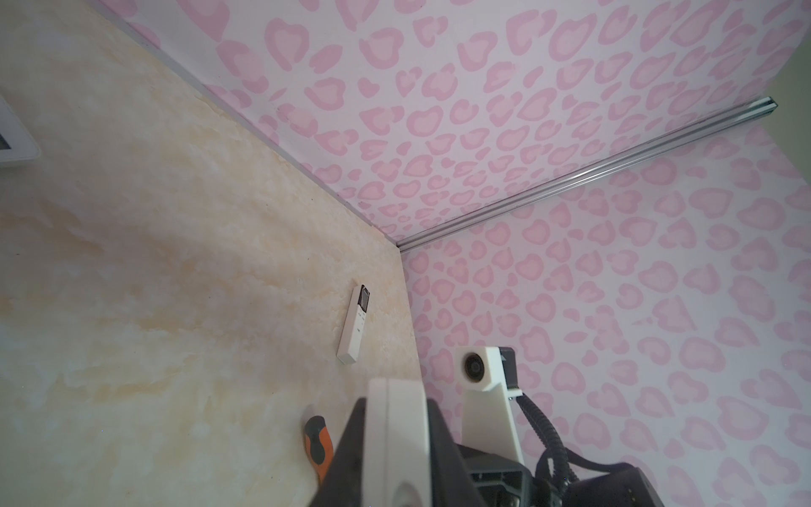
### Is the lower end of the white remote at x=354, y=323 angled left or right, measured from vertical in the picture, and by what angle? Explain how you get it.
Ends: lower x=345, y=364; upper x=363, y=285
Result: left by 13°

